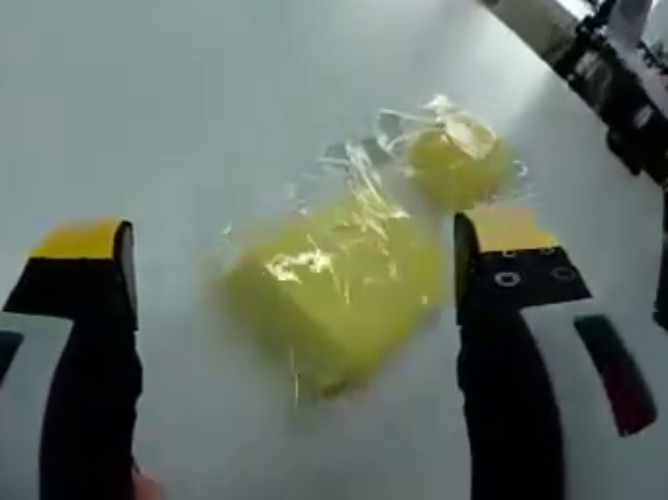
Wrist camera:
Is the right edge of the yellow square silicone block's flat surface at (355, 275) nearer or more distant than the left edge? More distant
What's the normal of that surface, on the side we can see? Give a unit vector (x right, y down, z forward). x=0.49, y=-0.43, z=-0.76
